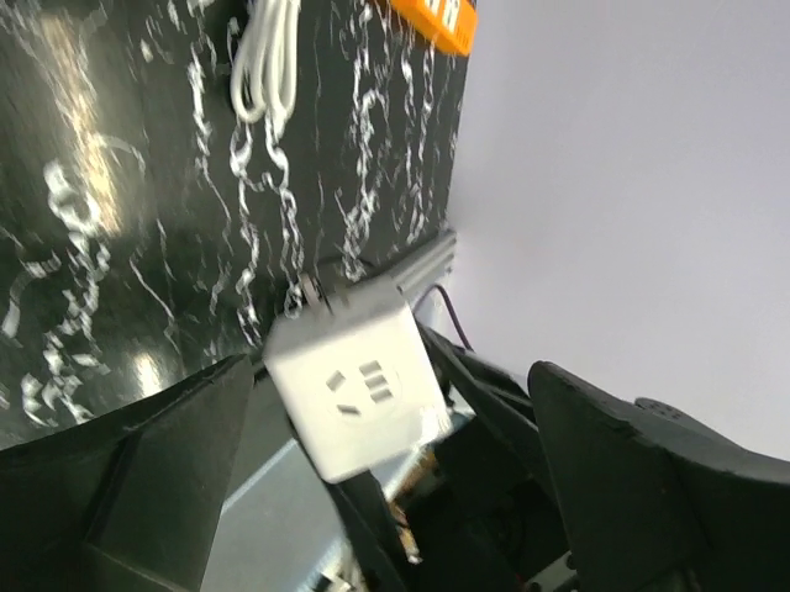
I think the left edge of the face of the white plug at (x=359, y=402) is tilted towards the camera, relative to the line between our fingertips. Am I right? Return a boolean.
True
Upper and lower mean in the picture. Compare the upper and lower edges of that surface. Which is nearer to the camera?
The upper edge.
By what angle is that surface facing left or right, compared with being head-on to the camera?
Right by 6°.
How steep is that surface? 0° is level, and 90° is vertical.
54°.
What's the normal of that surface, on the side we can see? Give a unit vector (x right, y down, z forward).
(0.15, 0.24, -0.96)
